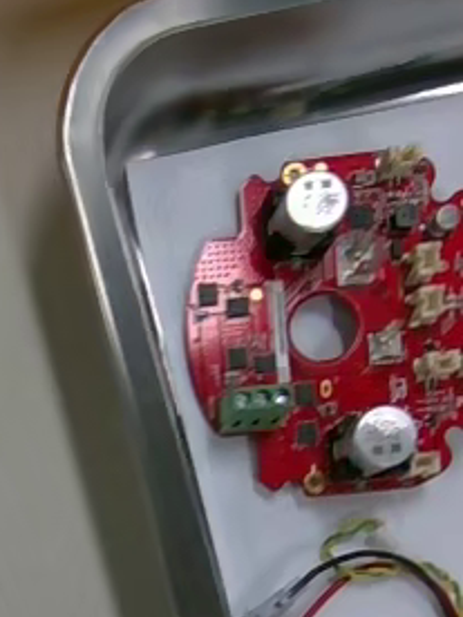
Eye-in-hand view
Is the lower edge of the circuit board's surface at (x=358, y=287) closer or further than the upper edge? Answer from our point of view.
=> Closer
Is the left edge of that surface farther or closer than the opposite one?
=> Closer
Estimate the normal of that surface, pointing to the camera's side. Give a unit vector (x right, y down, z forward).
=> x=0.32, y=-0.32, z=-0.89
